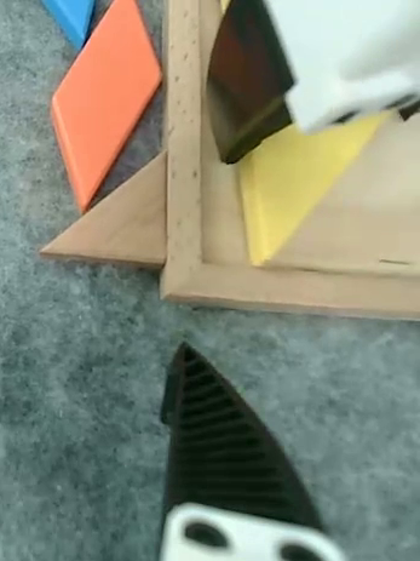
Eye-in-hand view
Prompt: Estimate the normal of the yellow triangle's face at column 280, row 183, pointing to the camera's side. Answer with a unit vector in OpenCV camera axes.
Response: [-0.87, 0.08, -0.48]

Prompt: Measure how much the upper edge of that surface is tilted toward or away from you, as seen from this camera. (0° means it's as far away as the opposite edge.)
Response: 2° toward.

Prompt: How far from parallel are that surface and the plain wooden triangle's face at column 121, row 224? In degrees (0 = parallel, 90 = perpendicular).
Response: 82°.

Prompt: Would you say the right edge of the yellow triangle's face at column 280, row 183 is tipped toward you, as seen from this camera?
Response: Yes.

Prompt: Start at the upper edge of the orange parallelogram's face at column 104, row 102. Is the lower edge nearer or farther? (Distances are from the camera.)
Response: Nearer.

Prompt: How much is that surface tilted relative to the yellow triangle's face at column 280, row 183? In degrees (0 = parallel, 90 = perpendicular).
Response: 80°.

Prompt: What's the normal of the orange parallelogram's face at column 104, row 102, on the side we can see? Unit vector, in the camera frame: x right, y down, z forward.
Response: [0.30, -0.17, -0.94]

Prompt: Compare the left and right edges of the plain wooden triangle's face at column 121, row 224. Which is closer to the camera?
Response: Left.

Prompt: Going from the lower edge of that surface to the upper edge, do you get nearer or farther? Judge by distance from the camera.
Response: Farther.

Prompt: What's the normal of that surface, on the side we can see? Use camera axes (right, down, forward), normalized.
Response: [0.33, -0.20, -0.92]

